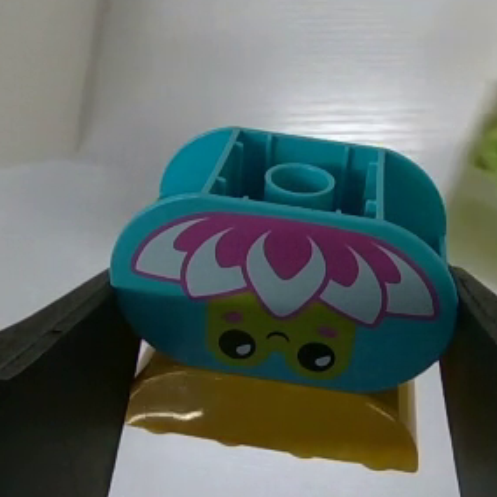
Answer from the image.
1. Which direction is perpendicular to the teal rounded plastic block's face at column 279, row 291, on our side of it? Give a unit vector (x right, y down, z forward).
(-0.18, 0.51, -0.84)
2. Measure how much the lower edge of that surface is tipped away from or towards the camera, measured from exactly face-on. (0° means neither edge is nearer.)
34° away.
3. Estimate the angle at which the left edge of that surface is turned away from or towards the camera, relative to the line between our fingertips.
5° away.
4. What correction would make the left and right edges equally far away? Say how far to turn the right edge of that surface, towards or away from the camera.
Turn it 10° away from the camera.
